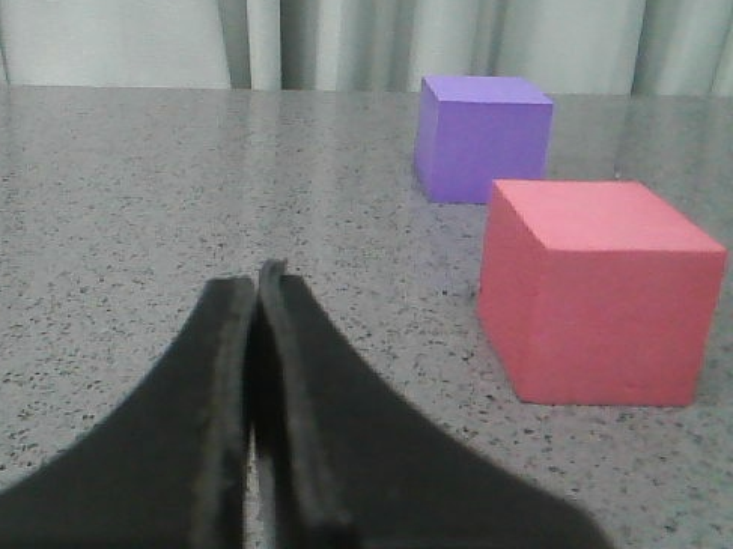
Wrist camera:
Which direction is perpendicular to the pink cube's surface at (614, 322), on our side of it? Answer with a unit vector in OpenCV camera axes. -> [0.10, 0.49, -0.87]
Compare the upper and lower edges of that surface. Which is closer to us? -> Upper
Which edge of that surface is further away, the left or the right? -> Right
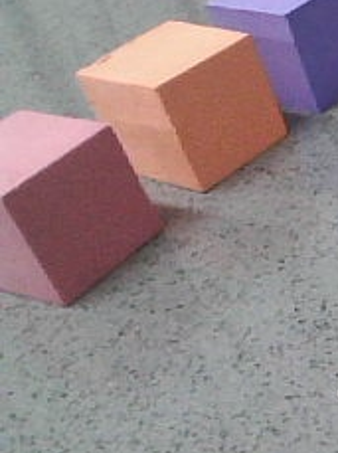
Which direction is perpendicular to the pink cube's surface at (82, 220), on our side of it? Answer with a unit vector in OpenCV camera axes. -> [0.66, 0.17, -0.73]
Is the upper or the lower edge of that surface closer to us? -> Upper
